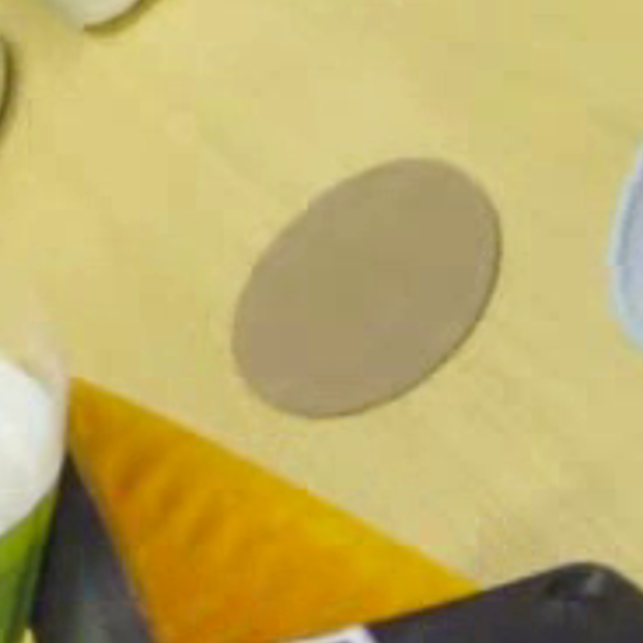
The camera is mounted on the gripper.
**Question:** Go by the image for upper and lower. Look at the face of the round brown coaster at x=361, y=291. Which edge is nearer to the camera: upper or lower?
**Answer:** lower

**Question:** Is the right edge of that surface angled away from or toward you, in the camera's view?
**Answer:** toward

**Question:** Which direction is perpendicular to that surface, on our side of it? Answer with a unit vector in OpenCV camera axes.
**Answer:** (-0.57, -0.50, -0.65)

